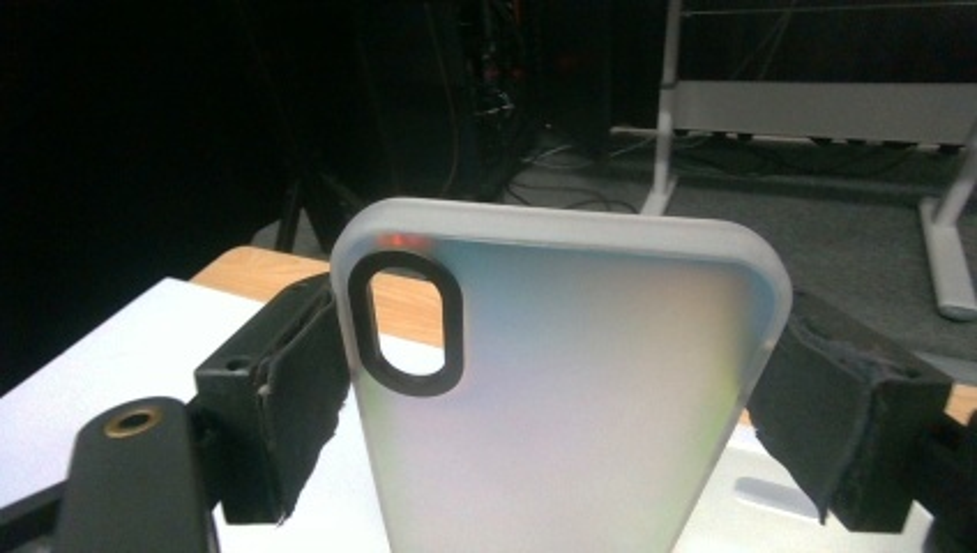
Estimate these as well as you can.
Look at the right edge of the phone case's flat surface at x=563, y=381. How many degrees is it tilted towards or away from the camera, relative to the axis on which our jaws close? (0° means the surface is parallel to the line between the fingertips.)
6 deg towards the camera
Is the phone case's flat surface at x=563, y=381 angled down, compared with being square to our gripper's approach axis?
yep
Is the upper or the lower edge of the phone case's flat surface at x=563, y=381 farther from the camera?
the lower edge
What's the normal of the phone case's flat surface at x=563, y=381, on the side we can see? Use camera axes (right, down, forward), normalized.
x=-0.10, y=0.50, z=-0.86
